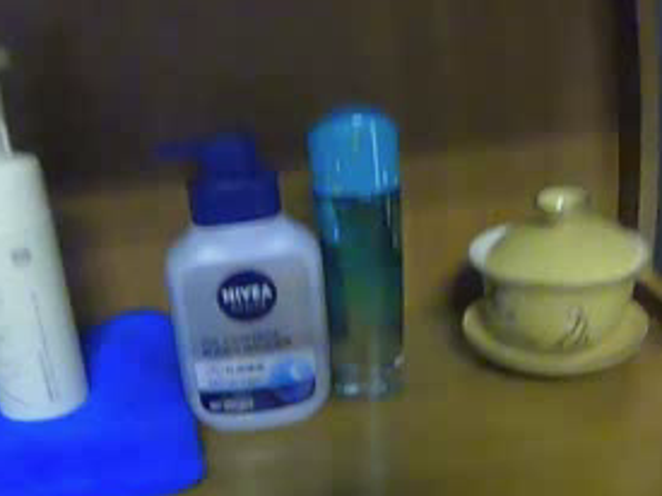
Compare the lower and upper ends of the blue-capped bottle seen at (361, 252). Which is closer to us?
the upper end
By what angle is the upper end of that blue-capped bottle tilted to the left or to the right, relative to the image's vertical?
3° to the left
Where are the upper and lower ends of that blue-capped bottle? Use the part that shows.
(350, 106) and (365, 398)
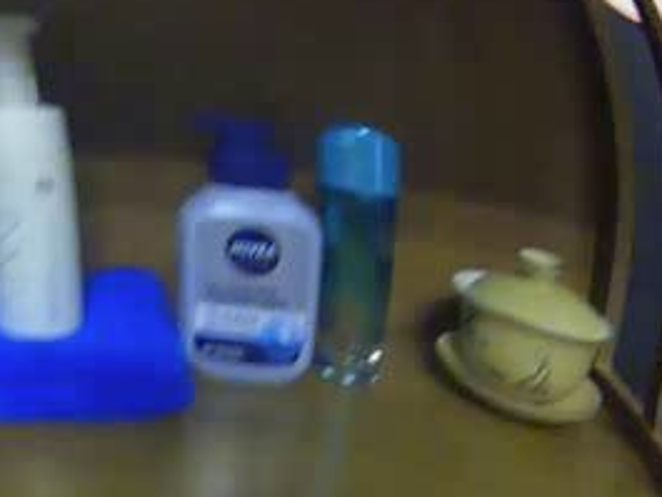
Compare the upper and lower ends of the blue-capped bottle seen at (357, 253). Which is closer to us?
the upper end
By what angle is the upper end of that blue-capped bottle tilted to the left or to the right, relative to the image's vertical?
1° to the right
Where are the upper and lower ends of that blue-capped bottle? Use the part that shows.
(352, 122) and (347, 386)
